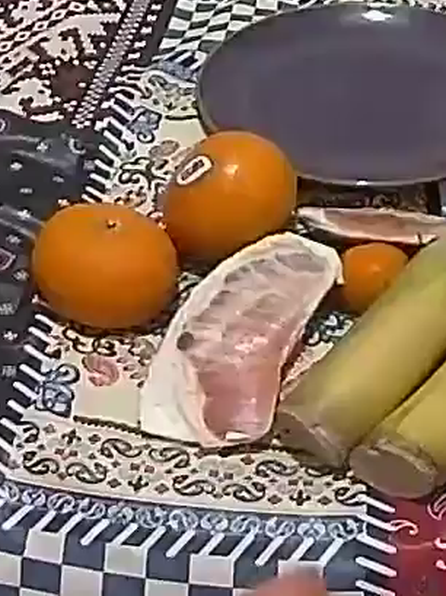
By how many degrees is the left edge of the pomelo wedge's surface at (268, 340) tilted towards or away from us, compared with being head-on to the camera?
3° towards us
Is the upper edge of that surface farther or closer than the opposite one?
Farther
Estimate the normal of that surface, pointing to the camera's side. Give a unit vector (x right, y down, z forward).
(0.01, -0.53, -0.85)
